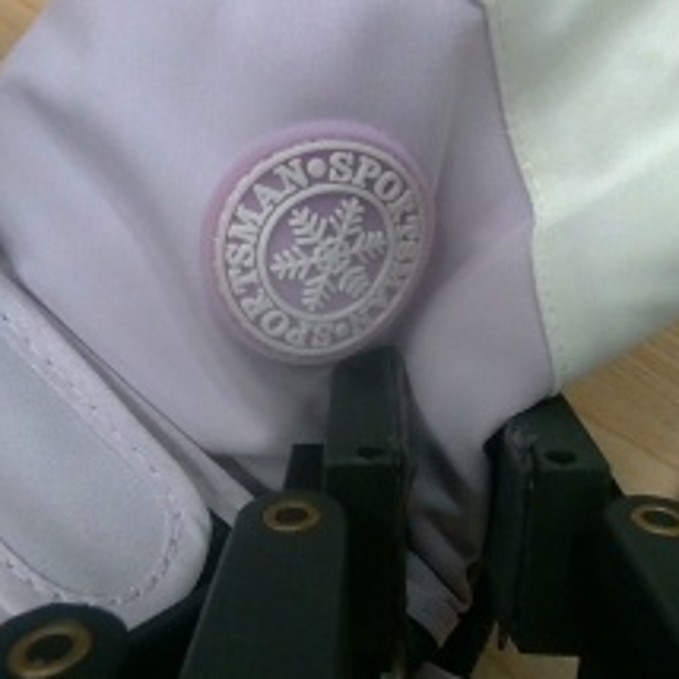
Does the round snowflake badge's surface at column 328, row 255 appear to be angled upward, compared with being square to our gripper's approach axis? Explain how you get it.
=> Normal (right, down, forward): [0.14, 0.40, -0.91]
Fingers: [0.03, -0.25, 0.97]
Result: No
